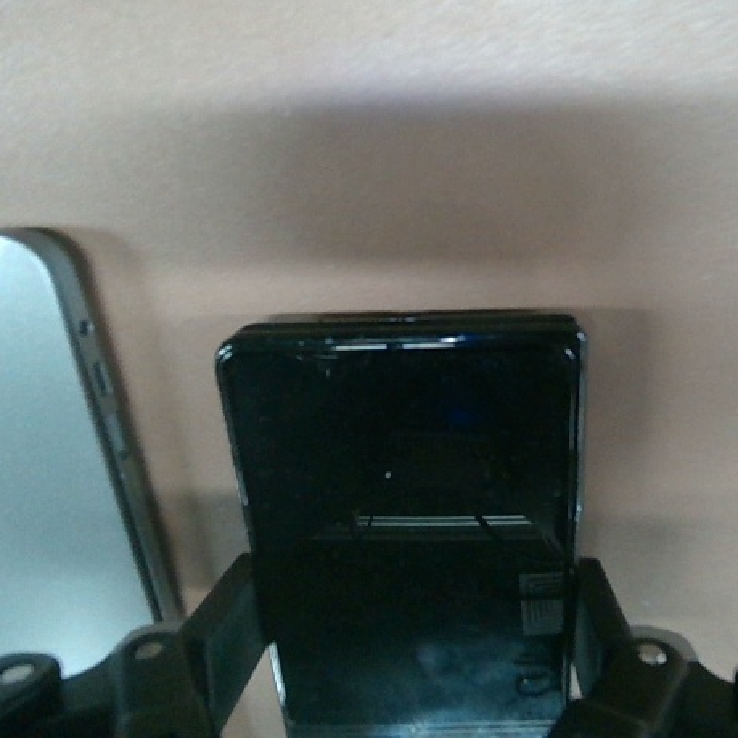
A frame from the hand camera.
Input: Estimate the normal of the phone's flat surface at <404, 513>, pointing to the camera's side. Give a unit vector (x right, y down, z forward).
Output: x=-0.17, y=0.34, z=-0.93
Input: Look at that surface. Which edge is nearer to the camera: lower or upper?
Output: the upper edge
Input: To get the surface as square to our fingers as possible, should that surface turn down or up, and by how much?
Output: turn it up by 12°
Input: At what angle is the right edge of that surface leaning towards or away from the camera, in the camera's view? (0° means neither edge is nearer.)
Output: towards the camera by 8°
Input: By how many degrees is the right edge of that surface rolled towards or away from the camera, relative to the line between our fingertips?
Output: towards the camera by 2°
